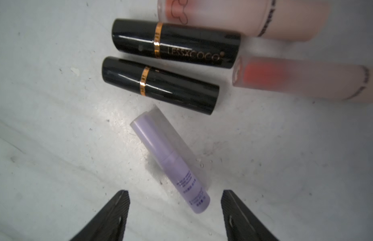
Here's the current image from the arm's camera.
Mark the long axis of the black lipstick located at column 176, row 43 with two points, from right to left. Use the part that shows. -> column 238, row 51 and column 112, row 35
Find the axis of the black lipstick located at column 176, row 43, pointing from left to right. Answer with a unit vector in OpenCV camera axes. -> x=0.99, y=0.16, z=-0.02
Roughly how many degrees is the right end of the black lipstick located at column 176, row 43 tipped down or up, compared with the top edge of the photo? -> Down by 7°.
